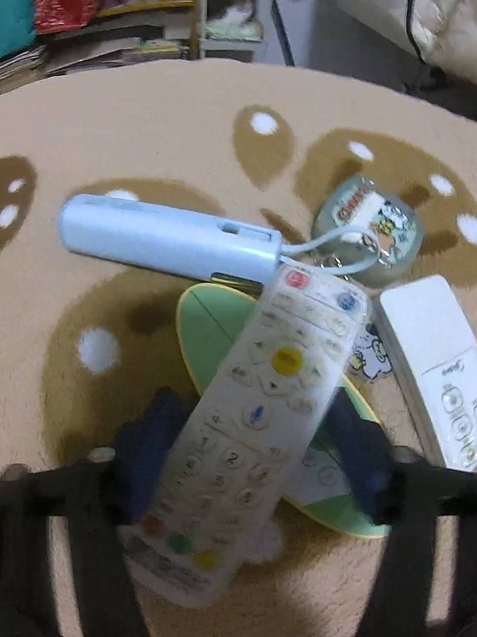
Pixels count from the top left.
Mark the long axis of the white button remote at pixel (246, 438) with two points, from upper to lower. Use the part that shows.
(323, 271) and (160, 595)
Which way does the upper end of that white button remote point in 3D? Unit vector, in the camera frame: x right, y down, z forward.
x=0.45, y=-0.82, z=0.35
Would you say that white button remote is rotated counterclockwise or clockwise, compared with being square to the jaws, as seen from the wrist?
CW
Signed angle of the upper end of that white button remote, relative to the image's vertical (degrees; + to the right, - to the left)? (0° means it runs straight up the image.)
27
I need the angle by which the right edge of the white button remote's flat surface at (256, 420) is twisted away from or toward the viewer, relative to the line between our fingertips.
away by 1°
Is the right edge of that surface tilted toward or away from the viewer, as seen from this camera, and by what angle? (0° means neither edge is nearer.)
away by 3°
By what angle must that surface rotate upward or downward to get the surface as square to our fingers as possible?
turn it down by 40°
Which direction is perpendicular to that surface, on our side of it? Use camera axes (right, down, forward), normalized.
x=-0.01, y=-0.40, z=-0.91
